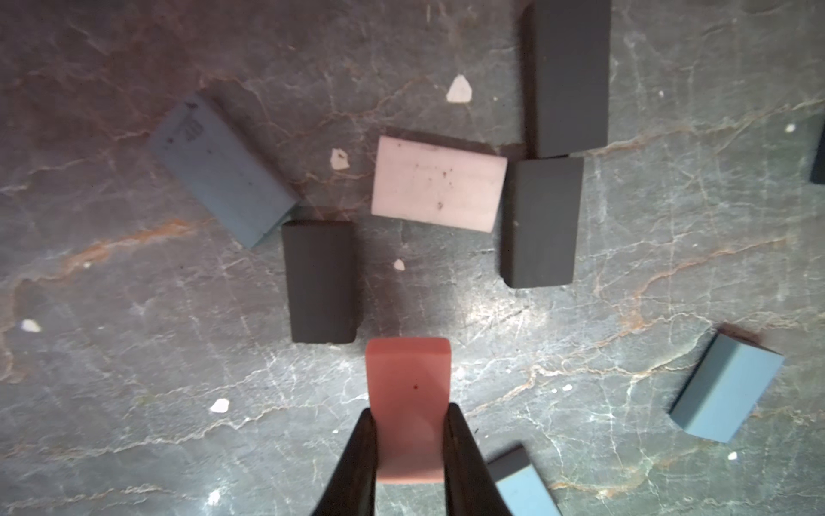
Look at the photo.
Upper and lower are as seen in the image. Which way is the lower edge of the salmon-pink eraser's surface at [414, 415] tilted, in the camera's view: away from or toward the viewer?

away

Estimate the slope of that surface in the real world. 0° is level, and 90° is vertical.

5 deg

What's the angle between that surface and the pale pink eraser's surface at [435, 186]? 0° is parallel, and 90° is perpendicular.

5 deg

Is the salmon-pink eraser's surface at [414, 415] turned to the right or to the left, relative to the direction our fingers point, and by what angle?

0 deg

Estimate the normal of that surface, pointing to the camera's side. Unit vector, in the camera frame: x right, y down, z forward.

[0.01, 0.20, -0.98]

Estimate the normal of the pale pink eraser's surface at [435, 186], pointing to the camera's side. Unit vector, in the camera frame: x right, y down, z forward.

[0.03, 0.28, -0.96]

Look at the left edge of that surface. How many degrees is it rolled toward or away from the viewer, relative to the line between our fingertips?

1 deg toward

